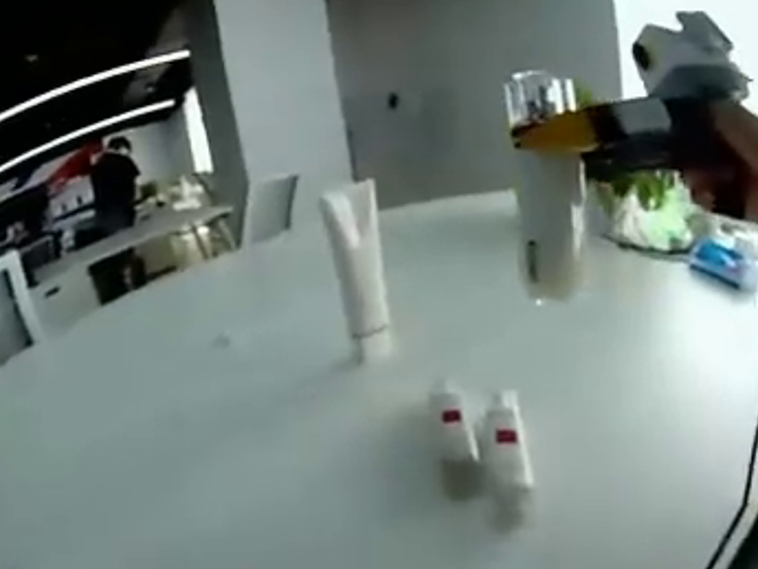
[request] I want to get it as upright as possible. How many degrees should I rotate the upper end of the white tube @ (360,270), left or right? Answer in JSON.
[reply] {"turn": "right", "degrees": 1}
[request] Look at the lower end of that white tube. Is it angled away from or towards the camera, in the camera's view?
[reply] away
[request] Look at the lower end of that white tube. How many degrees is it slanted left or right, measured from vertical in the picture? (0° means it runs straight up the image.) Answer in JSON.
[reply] {"direction": "right", "degrees": 10}
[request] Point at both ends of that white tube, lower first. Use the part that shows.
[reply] (374,358) and (344,183)
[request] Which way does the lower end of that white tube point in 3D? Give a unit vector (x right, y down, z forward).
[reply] [0.14, 0.95, 0.29]
